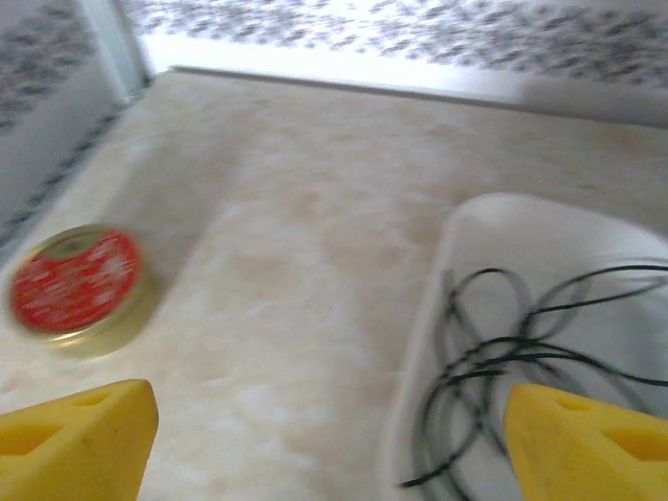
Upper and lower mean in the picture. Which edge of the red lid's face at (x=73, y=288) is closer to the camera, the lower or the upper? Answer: The lower edge
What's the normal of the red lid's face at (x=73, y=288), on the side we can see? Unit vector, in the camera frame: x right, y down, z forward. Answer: (0.02, -0.60, -0.80)
